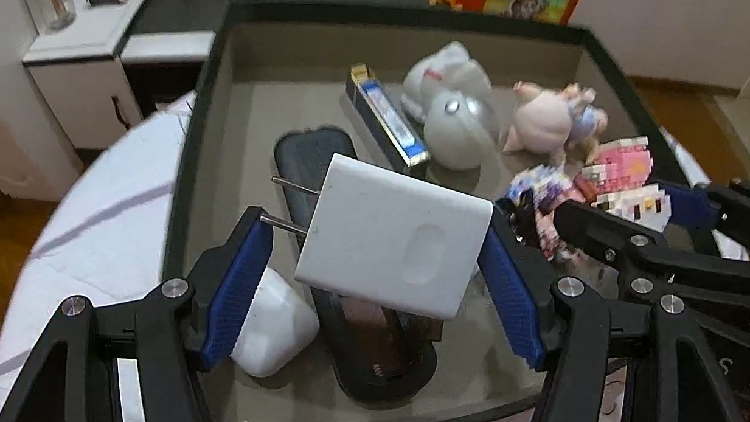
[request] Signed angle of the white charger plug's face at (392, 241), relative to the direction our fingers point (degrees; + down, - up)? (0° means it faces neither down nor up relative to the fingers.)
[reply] -24
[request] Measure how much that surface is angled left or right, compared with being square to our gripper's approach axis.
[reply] right by 2°
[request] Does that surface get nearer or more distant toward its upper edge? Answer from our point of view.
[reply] nearer
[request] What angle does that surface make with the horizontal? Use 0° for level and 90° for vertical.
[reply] 34°
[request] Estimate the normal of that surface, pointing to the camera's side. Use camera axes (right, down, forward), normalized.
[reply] x=0.07, y=0.10, z=-0.99
